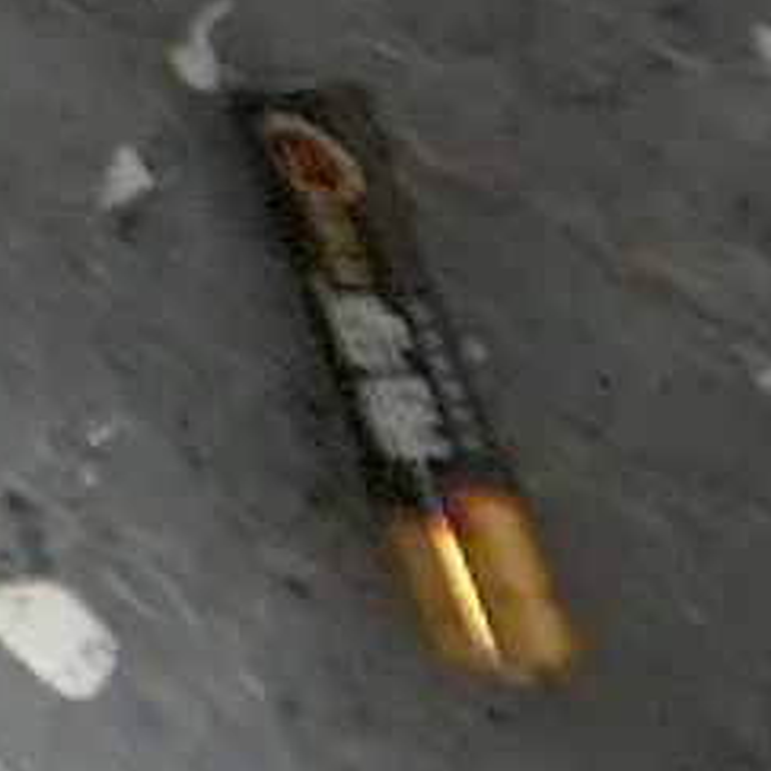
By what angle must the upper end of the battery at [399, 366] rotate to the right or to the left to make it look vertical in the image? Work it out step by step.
Ends: upper [294, 84]; lower [515, 680]
Result: turn it 20 degrees right
